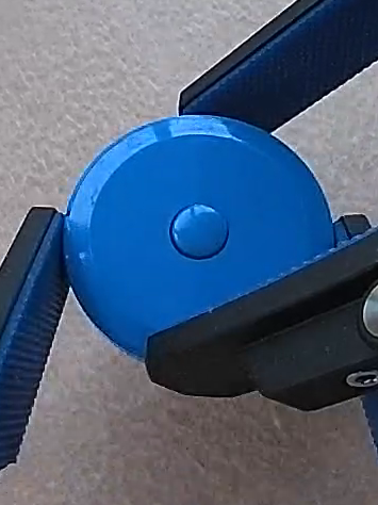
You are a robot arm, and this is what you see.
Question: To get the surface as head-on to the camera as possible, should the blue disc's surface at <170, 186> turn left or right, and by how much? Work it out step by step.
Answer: Normal (right, down, forward): (0.03, -0.07, -1.00)
Result: 0°

